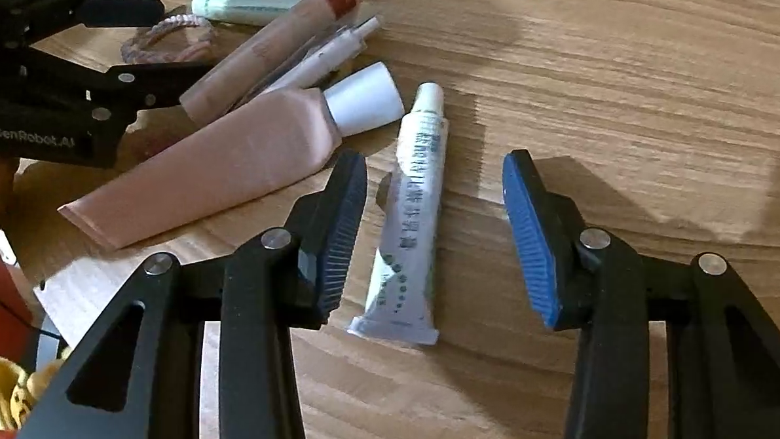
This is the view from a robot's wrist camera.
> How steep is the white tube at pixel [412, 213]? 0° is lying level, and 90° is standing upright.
2 degrees
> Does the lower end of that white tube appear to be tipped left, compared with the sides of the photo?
yes
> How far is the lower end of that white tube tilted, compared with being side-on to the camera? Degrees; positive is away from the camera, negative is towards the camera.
-15
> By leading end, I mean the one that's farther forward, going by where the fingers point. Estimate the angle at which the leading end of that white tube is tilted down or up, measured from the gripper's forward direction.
40 degrees up
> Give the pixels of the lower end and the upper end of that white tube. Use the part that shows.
[394, 342] and [431, 83]
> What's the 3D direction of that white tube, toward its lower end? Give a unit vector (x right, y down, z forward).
[-0.16, 0.96, -0.22]
